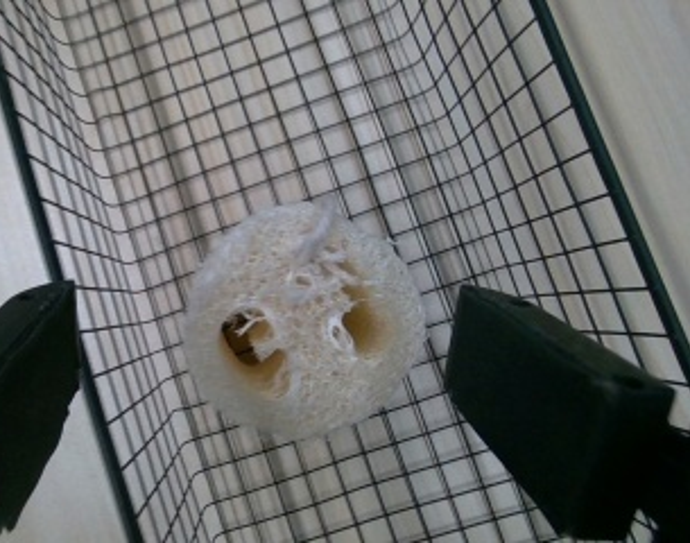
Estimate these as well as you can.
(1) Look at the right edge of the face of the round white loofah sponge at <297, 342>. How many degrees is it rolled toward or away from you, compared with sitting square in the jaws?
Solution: toward by 2°
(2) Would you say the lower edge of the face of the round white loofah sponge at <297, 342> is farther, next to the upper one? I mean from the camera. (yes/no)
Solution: yes
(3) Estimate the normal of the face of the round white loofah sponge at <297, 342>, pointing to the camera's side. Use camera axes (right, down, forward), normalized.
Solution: [0.22, 0.18, -0.96]
